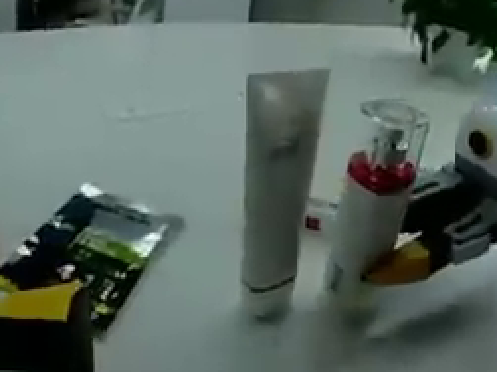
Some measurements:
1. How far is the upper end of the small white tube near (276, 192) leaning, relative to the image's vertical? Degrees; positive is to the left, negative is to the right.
-7
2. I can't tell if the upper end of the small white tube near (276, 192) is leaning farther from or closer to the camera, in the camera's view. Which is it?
closer
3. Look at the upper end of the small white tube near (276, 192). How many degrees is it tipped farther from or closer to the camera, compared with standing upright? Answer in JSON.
{"direction": "farther", "degrees": 2}
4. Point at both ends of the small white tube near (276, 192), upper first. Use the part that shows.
(292, 65) and (263, 317)
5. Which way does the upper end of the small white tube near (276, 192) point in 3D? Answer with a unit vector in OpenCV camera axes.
(0.08, -0.86, -0.51)
